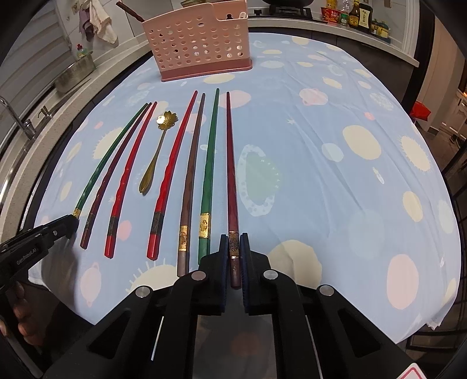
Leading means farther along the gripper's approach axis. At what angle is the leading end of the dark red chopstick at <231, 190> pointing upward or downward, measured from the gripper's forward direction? 45 degrees upward
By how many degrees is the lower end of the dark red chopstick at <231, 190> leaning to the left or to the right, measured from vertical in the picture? 2 degrees to the right
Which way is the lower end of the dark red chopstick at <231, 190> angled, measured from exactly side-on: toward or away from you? Toward me
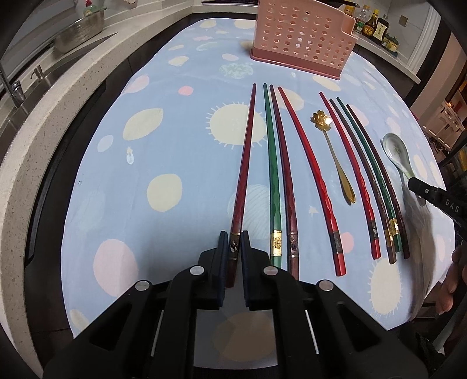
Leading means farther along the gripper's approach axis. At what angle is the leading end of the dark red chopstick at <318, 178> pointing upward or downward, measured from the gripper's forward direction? 50 degrees upward
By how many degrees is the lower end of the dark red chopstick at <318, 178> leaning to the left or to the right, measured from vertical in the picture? 18 degrees to the right
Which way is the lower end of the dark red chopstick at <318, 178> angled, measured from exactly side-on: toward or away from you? Toward me
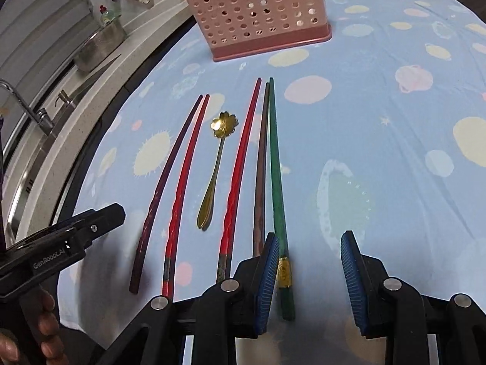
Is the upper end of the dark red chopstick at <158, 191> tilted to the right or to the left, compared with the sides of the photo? To the right
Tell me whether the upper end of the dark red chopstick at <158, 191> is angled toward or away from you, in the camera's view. Away from me
